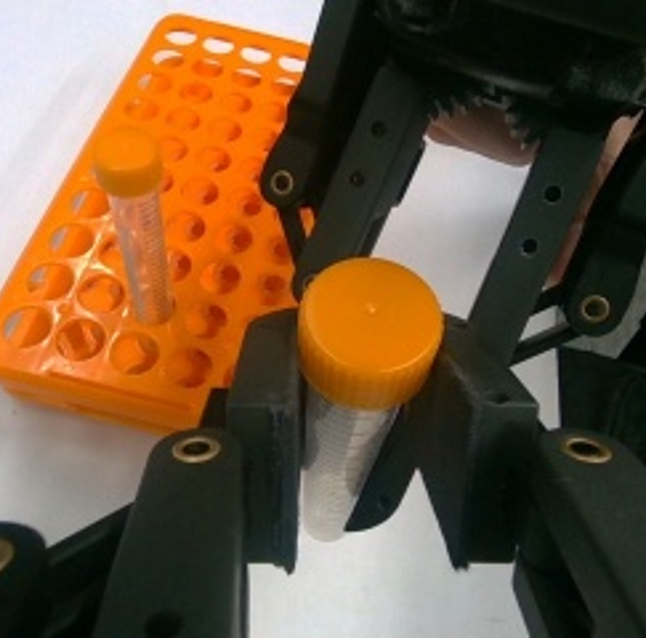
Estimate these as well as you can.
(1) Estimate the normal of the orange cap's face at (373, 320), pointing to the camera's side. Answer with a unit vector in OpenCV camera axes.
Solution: x=0.05, y=-0.55, z=-0.83
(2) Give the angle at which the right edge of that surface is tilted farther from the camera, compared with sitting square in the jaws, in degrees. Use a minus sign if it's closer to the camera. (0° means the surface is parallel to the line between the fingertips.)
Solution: 1
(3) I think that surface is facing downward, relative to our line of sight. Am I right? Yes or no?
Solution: No
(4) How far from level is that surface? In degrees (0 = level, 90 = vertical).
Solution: 7 deg
